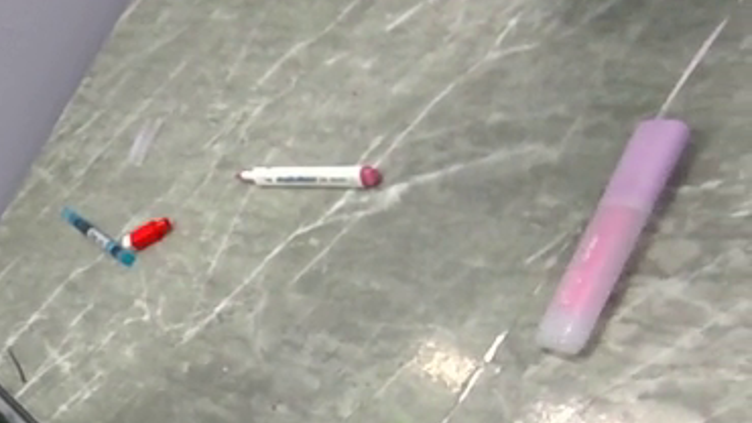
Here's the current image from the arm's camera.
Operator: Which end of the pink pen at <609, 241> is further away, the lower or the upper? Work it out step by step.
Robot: Ends: upper <670, 118>; lower <555, 351>
Axis, lower to upper (right, down, forward): [0.39, -0.88, 0.27]
Result: the upper end
